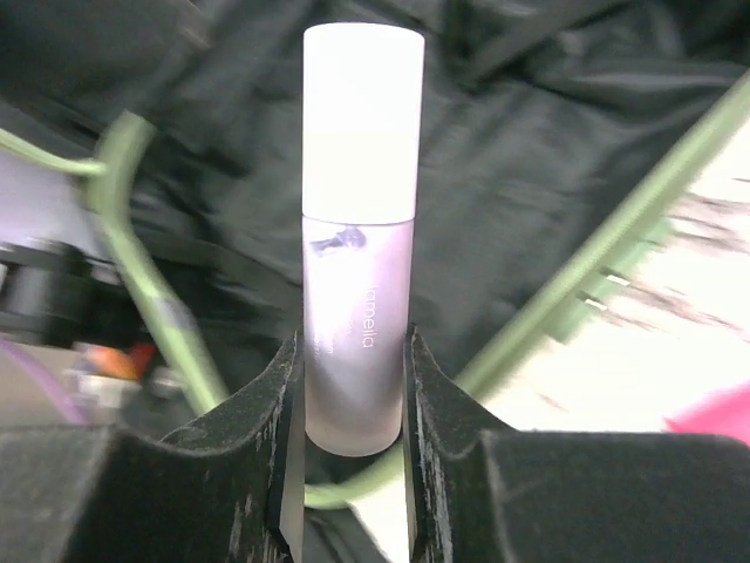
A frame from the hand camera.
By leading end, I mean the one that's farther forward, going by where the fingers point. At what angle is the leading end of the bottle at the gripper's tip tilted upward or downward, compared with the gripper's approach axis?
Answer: 58 degrees upward
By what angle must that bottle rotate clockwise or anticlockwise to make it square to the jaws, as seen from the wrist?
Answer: turn it 3 degrees anticlockwise
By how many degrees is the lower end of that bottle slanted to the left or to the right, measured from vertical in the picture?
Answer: 1 degree to the left
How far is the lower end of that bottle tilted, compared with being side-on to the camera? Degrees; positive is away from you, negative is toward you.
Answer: 17
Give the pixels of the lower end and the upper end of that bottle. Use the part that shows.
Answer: (353, 455) and (364, 23)
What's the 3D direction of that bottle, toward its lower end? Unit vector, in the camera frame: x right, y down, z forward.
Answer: [-0.04, 0.95, 0.31]
